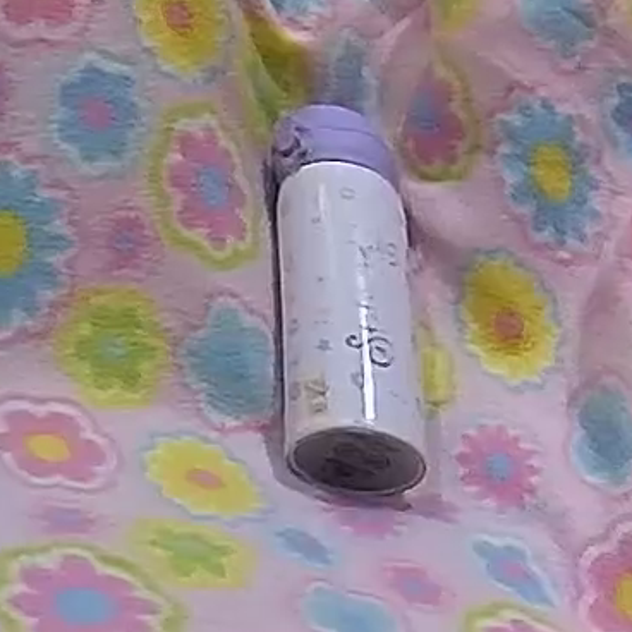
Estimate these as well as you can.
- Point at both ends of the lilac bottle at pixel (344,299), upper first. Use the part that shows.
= (322,105) and (353,495)
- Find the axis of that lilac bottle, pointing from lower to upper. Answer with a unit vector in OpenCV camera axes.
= x=0.00, y=-0.83, z=0.56
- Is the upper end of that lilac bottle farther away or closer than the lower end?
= Farther away
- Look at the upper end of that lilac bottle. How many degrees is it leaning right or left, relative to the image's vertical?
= 5 deg left
